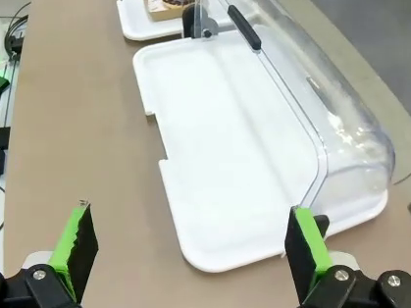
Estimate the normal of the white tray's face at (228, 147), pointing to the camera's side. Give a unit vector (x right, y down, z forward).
(0.00, -0.59, -0.81)
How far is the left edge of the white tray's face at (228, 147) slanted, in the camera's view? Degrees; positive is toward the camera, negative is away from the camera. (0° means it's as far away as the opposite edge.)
4
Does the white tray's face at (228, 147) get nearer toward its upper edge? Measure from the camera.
no
